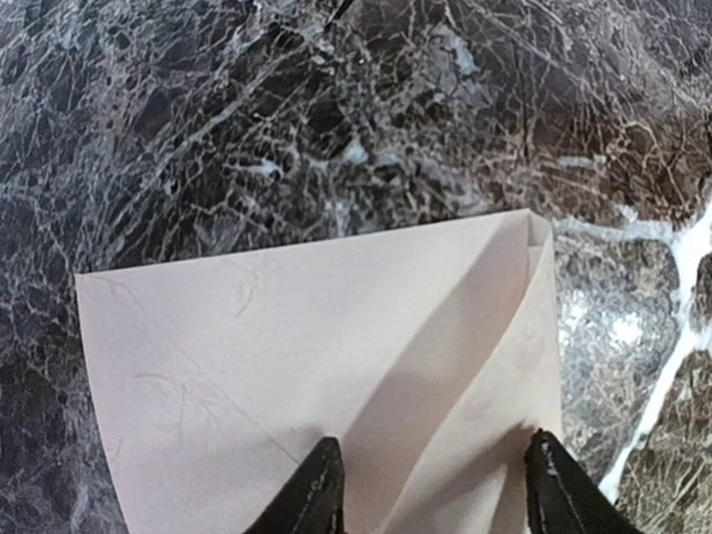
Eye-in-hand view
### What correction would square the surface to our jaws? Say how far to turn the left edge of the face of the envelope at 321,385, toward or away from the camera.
Turn it 8° away from the camera

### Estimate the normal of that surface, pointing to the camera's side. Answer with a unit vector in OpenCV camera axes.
(-0.03, -0.04, -1.00)

